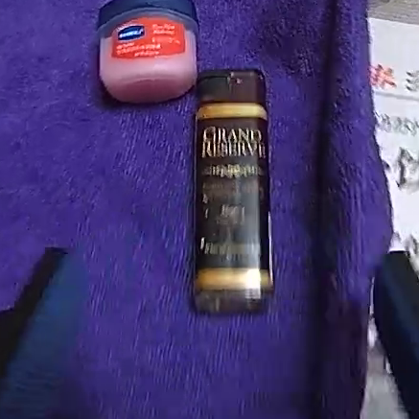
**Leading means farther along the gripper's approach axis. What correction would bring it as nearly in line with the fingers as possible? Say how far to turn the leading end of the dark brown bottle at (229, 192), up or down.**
Turn it down by 45°

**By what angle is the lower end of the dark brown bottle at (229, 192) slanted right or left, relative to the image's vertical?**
Right by 1°

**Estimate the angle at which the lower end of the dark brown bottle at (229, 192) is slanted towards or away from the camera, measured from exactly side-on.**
Towards by 24°

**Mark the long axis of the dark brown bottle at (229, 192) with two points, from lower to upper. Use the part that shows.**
(232, 314) and (226, 69)

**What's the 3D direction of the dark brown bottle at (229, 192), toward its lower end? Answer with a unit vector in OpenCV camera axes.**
[0.01, 0.93, -0.36]

